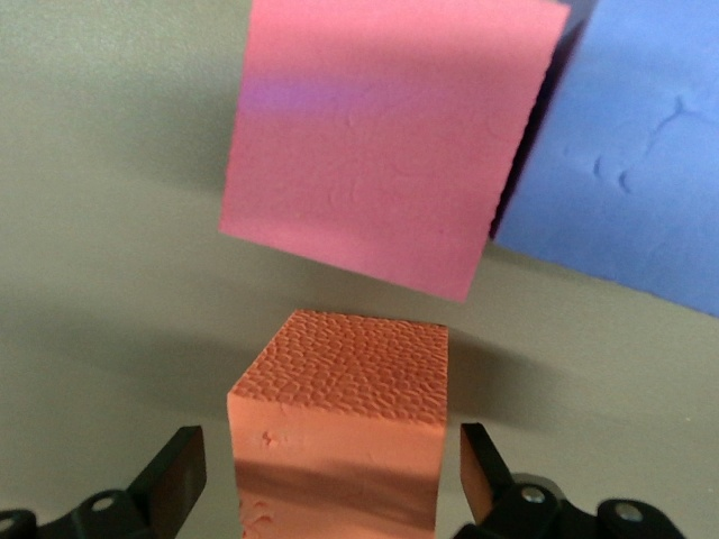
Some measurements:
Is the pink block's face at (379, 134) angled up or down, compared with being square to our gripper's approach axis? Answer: down
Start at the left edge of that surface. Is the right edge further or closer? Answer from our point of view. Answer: closer
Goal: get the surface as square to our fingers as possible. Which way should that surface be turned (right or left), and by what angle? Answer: turn it right by 13 degrees
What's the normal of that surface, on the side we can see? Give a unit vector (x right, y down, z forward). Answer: x=-0.21, y=0.31, z=-0.93
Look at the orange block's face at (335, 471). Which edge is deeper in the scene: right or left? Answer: left
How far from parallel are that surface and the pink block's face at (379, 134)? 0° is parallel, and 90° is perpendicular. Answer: 2 degrees
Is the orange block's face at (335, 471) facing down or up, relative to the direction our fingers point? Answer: down
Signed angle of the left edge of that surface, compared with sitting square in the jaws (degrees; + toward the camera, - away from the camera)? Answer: -11
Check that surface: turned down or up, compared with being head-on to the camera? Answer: down
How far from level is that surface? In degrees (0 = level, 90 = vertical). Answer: 0 degrees
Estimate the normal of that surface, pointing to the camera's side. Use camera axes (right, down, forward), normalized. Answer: x=-0.18, y=0.30, z=-0.94
